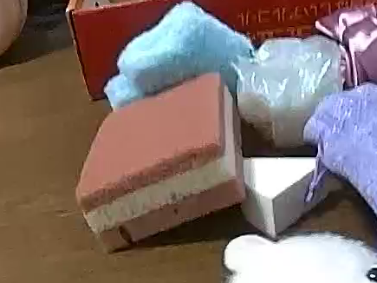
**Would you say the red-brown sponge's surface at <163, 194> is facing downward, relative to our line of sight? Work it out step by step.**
Normal (right, down, forward): x=-0.05, y=0.38, z=-0.92
Result: Yep

